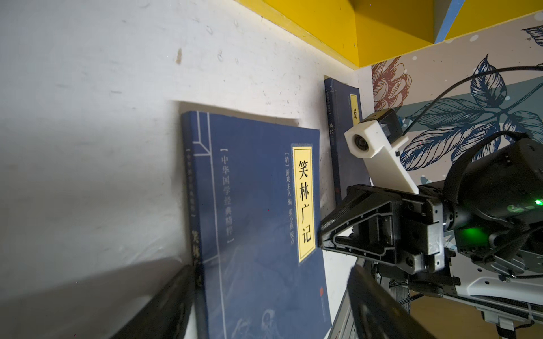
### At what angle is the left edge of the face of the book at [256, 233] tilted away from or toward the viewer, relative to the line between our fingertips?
48 deg toward

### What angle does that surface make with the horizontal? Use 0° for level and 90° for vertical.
5 deg

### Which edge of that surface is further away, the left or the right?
right

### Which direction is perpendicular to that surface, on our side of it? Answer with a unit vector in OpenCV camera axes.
x=0.76, y=-0.01, z=-0.65

